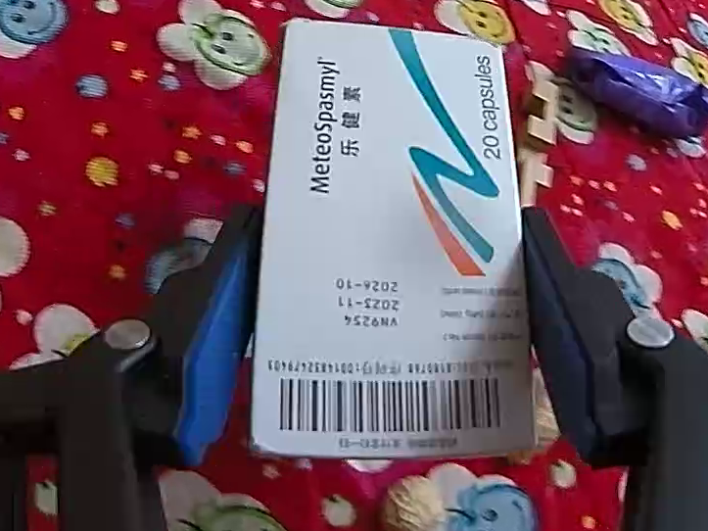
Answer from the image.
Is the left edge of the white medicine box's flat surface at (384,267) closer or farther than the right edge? closer
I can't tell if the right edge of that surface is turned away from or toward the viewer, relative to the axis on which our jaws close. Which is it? away from the viewer
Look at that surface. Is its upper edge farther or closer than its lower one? farther
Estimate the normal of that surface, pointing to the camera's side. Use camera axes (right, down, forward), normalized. x=0.12, y=-0.29, z=-0.95
